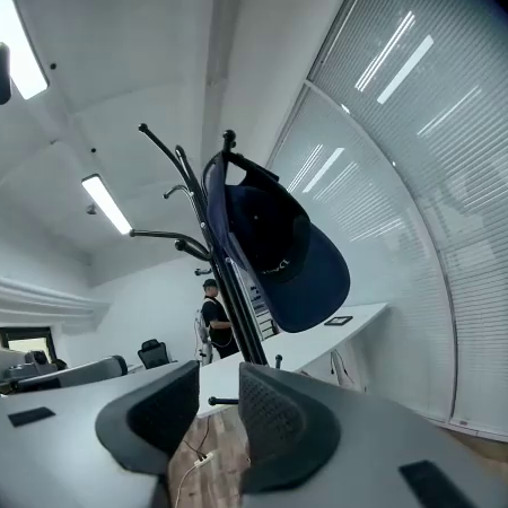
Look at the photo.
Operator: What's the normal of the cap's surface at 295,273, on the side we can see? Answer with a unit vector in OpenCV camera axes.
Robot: x=0.10, y=-0.35, z=-0.93
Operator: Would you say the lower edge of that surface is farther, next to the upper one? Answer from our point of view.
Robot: no
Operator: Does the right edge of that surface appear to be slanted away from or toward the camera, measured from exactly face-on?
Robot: away from the camera
